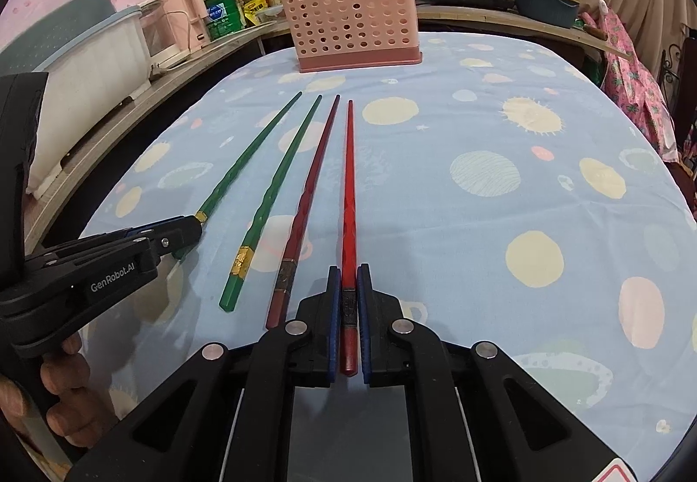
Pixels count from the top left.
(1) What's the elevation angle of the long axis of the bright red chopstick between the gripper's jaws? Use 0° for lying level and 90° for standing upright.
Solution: 3°.
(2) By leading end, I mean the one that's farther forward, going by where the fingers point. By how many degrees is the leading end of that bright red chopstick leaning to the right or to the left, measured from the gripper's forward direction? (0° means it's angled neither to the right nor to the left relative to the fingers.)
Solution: 0°.
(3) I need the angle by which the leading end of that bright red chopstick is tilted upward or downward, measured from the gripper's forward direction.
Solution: 30° upward.
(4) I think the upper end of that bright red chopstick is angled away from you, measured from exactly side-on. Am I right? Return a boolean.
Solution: True
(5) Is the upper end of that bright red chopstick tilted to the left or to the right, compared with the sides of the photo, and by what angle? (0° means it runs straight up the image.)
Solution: 0°.
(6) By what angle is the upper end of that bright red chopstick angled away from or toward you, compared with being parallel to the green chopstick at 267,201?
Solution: 5° away from me.
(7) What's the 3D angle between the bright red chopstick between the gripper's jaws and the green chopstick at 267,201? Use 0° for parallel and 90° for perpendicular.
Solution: 9°.
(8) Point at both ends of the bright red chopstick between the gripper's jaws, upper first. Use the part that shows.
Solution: 350,100 and 349,376
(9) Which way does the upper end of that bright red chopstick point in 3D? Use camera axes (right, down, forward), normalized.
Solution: x=0.01, y=-0.78, z=0.62
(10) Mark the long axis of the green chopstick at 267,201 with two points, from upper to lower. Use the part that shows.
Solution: 321,95 and 224,311
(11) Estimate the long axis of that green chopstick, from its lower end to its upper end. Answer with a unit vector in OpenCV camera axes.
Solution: x=0.14, y=-0.82, z=0.56
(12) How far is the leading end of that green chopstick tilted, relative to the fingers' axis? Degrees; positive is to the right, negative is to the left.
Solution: 10
